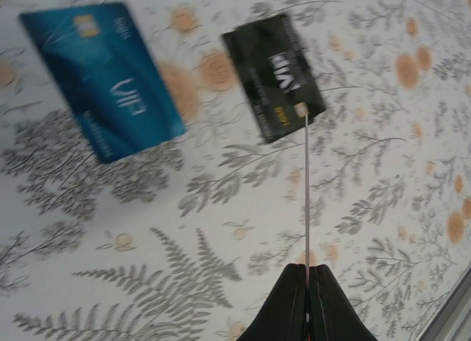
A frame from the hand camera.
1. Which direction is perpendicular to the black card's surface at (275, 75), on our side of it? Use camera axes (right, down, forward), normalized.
x=0.37, y=-0.04, z=-0.93
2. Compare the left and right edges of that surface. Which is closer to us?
The left edge.
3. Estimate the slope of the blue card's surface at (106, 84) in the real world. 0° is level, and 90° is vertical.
0°.
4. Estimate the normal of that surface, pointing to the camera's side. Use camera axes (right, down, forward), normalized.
x=0.39, y=-0.04, z=-0.92
